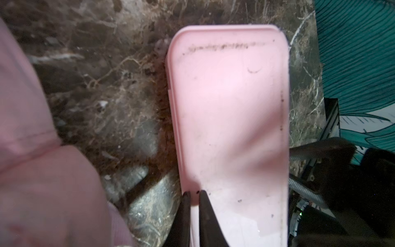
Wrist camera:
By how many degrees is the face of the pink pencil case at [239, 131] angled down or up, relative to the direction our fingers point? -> 18° up
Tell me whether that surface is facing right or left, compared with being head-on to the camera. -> Right
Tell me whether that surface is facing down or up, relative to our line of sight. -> Down
